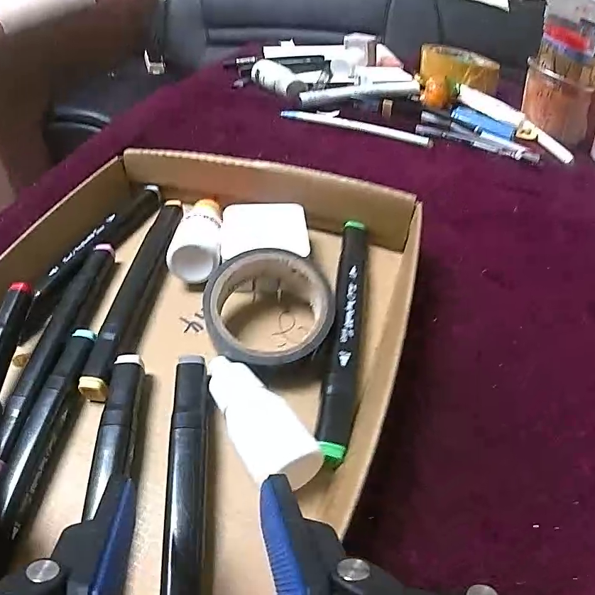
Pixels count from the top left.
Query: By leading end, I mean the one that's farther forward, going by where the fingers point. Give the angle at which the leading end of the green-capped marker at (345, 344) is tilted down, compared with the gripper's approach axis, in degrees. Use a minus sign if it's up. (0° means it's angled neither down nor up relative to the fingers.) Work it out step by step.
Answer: Ends: upper (355, 221); lower (328, 467)
Axis, lower to upper (right, down, forward): x=0.15, y=-0.72, z=0.68
Fingers: x=-0.22, y=-0.09, z=0.97
Result: -44
